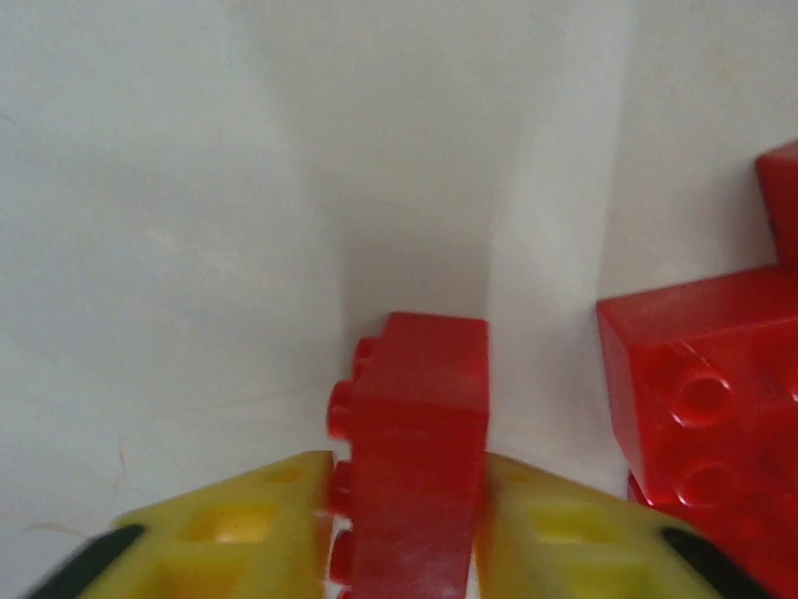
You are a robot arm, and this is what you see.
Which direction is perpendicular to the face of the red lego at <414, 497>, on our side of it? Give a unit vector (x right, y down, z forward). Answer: (-0.14, 0.38, -0.91)
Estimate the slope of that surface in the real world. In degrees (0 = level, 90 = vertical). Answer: 3°
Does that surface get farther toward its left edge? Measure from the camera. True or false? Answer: true
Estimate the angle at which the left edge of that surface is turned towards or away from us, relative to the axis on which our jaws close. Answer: away by 8°
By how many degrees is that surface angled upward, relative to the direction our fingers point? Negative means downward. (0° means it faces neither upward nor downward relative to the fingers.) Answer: 4
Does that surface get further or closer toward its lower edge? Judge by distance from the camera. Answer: further
